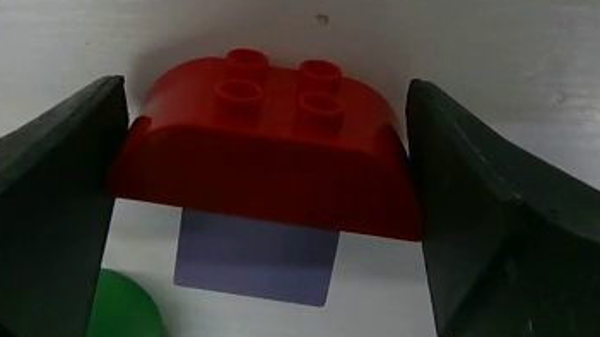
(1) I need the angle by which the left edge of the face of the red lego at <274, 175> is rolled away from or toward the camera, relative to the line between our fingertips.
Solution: 2 degrees away
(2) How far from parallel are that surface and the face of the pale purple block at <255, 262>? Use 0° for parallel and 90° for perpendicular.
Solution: 4 degrees
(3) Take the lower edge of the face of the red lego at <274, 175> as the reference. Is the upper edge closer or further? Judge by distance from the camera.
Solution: Closer
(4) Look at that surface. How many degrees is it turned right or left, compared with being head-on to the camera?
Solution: 5 degrees left
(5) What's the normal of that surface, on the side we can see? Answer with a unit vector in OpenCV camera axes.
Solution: x=-0.04, y=0.43, z=-0.90
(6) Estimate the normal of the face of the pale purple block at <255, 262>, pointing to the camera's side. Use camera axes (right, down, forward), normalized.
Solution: x=-0.04, y=0.49, z=-0.87
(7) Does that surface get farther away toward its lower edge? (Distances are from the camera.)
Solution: Yep
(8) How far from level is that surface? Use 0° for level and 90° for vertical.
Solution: 3 degrees
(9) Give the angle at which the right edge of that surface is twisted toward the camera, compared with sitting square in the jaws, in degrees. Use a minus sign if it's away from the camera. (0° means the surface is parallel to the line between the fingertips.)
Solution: 2
